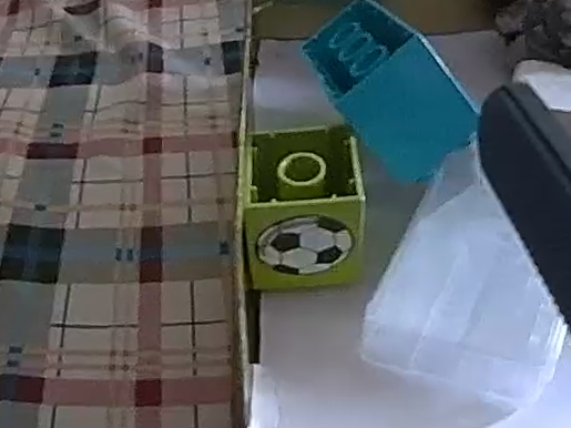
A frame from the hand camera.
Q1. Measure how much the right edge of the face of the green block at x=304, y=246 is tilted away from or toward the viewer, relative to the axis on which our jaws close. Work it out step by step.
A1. Normal (right, down, forward): (0.06, 0.73, -0.68)
Line between the fingertips: (0.99, -0.03, 0.14)
Result: 3° toward the viewer.

